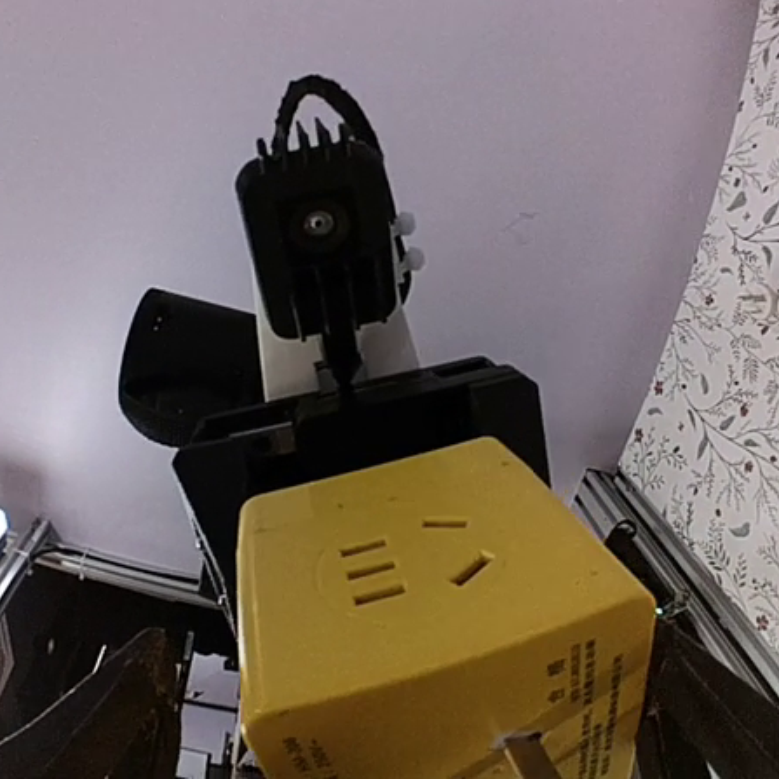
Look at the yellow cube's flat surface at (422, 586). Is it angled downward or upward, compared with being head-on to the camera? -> up
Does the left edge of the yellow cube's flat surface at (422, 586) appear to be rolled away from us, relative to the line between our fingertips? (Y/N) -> Y
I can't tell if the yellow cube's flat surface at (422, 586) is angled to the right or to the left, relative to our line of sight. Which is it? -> left
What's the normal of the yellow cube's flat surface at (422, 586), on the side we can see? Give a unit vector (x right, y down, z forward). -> [-0.18, -0.92, -0.35]
